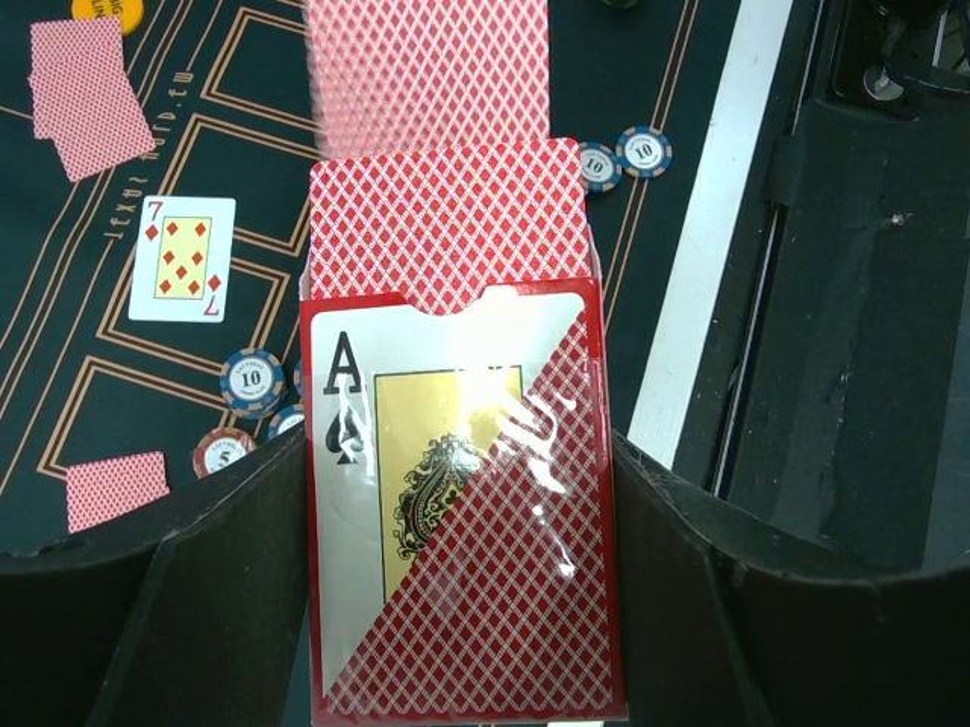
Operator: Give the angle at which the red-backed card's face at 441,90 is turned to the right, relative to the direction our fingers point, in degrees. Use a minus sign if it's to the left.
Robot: -3
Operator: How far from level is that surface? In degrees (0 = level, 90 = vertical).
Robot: 18°
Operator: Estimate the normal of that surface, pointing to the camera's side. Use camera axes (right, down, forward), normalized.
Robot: (-0.05, 0.12, -0.99)
